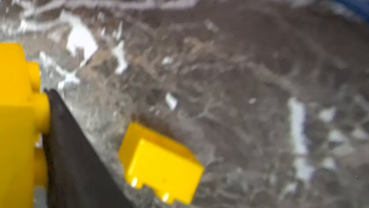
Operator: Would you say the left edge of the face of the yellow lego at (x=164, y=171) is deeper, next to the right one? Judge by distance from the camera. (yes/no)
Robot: no
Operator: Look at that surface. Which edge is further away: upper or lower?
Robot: the lower edge
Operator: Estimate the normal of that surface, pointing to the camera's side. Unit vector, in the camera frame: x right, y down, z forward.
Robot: (0.40, 0.39, -0.83)
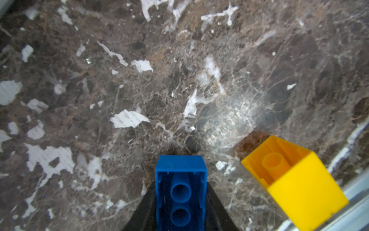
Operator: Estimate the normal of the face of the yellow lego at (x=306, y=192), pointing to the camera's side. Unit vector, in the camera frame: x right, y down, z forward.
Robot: (0.03, 0.14, -0.99)
